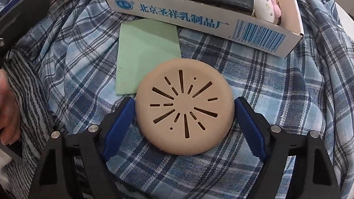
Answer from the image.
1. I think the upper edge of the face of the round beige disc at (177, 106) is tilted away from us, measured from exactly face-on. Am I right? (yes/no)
yes
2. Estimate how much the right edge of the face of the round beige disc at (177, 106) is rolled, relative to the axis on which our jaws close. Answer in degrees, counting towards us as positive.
3
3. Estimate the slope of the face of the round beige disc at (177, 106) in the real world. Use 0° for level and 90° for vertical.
2 degrees
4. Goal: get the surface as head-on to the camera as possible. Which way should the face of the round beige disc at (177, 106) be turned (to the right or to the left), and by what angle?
turn it to the right by 6 degrees
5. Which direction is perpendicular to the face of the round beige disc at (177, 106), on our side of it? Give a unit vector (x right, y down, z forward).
[-0.10, -0.26, -0.96]
